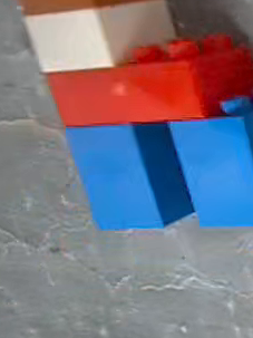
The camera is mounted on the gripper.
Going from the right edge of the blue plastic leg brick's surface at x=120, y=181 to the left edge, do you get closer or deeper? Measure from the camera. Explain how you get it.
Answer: Normal (right, down, forward): (-0.69, 0.32, -0.65)
Result: Deeper
